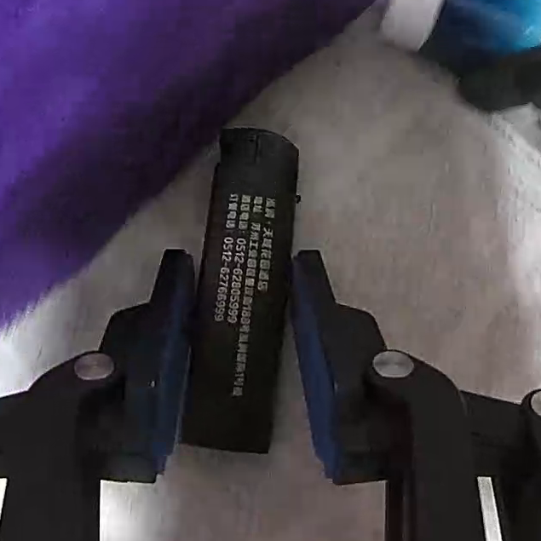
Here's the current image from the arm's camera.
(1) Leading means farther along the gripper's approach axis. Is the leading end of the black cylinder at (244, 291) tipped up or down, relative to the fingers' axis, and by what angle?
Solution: Up by 47 deg
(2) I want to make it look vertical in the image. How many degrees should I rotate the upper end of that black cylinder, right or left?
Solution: Turn it left by 8 deg
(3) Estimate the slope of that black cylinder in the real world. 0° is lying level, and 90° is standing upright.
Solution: 2 deg
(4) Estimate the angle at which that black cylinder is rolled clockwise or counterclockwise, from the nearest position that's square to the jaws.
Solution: Clockwise by 10 deg
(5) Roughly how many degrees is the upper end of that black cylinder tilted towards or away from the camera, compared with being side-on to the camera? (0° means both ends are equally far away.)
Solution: Away from the camera by 11 deg
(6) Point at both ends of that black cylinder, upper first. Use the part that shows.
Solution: (265, 129) and (222, 451)
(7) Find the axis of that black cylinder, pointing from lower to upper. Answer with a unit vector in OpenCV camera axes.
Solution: (0.11, -0.97, 0.22)
